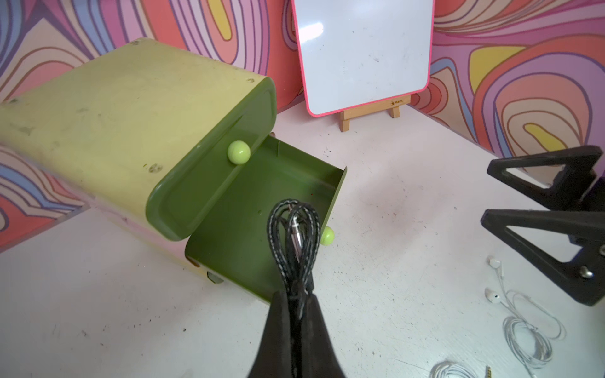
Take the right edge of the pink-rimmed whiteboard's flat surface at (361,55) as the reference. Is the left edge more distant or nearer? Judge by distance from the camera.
nearer
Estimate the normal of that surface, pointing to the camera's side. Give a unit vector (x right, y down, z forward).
x=0.33, y=0.36, z=-0.88
